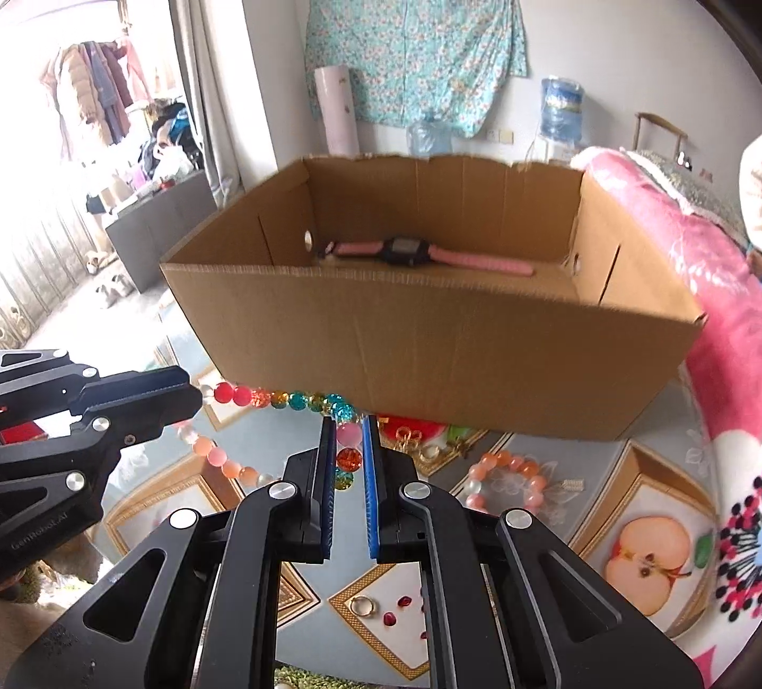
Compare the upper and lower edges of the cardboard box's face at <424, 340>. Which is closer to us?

upper

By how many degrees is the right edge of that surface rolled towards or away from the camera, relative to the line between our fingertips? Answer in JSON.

{"direction": "towards", "degrees": 15}

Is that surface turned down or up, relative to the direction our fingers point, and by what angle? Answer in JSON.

{"direction": "down", "degrees": 36}

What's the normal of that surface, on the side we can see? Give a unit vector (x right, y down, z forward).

(-0.21, 0.74, -0.64)

